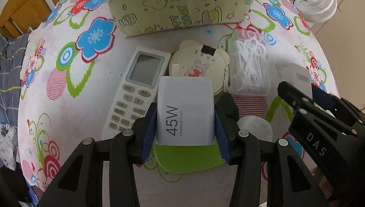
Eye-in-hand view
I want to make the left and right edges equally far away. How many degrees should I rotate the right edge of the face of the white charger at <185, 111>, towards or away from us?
Turn it 2 degrees towards us.
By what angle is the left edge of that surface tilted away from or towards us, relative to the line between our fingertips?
0 degrees.
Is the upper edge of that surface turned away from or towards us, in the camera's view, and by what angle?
7 degrees away from us.
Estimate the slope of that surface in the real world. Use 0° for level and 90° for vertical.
3 degrees.
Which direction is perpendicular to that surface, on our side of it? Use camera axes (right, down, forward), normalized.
x=0.01, y=-0.17, z=-0.99
